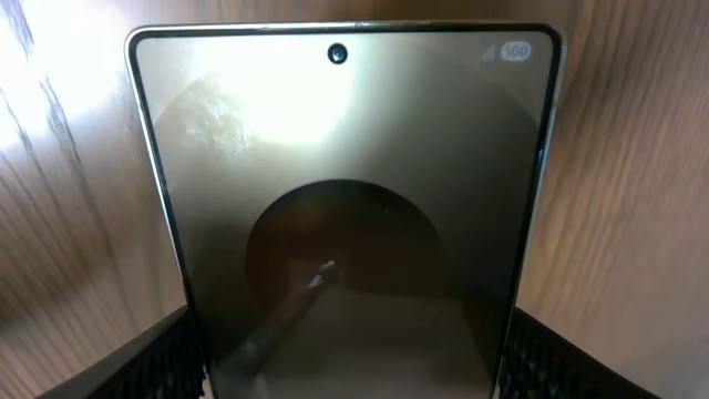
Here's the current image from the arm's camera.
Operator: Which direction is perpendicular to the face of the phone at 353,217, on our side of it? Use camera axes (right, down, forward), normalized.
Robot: (-0.03, 0.40, -0.92)
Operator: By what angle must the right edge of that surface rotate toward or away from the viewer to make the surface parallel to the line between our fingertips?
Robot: Turn it away from the viewer by 1 deg
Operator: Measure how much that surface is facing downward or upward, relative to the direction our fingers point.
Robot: Up by 3 deg
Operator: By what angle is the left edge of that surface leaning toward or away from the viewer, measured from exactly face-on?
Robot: Away by 2 deg
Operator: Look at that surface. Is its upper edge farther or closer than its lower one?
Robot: Closer
